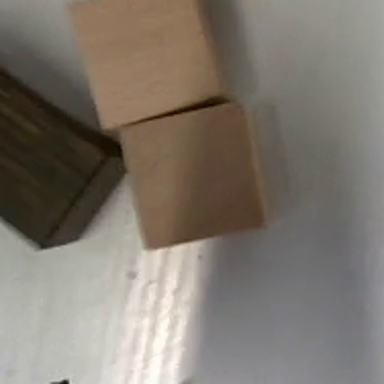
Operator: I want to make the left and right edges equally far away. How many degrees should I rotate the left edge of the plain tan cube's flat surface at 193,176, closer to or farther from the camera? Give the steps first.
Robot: Normal (right, down, forward): [-0.13, 0.01, -0.99]
Result: Turn it closer to the camera by 7°
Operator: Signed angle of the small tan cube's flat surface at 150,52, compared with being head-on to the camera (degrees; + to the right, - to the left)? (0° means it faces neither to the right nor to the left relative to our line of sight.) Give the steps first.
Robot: Normal (right, down, forward): [-0.17, 0.01, -0.99]
Result: -13
